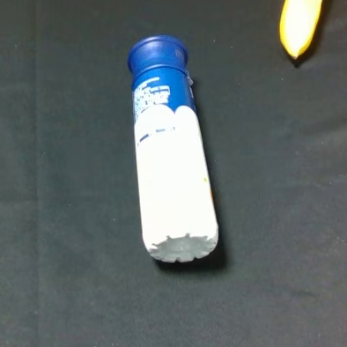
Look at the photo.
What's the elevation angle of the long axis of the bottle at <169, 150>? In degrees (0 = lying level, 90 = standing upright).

3°

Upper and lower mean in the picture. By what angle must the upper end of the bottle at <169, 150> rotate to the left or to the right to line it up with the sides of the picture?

turn it 8° to the right

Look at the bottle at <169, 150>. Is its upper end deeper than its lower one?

yes

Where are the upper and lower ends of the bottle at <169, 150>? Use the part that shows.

<154, 36> and <185, 261>

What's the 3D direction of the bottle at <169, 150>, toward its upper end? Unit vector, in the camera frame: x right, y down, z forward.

x=-0.12, y=-0.86, z=0.49

